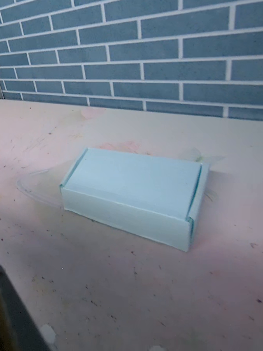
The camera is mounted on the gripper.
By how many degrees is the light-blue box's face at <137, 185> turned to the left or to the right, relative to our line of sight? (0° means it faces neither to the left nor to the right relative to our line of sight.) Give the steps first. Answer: Normal (right, down, forward): x=-0.04, y=-0.76, z=-0.65
Result: To the left by 2°
